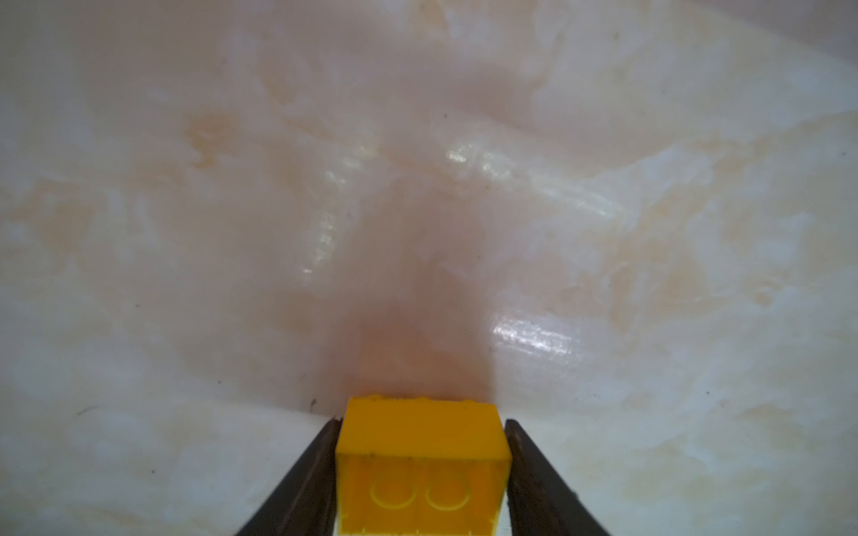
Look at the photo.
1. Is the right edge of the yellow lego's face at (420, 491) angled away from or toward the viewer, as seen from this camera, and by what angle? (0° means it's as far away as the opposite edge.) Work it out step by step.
Normal (right, down, forward): (0.05, 0.14, -0.99)
Result: 2 deg away.
